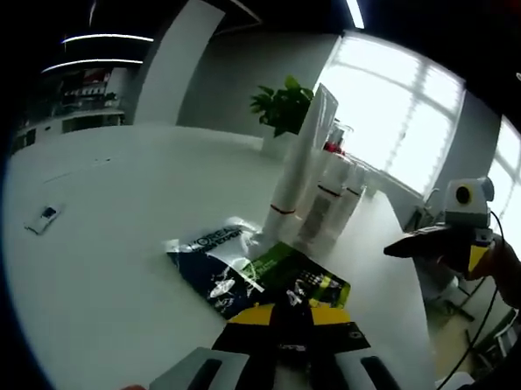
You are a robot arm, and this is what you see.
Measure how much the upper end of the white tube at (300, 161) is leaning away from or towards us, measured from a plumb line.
away by 2 degrees
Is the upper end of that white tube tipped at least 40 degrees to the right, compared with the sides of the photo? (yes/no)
no
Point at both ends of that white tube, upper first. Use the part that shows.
(331, 88) and (270, 235)
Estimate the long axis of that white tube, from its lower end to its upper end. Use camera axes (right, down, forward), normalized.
(0.30, -0.89, -0.34)
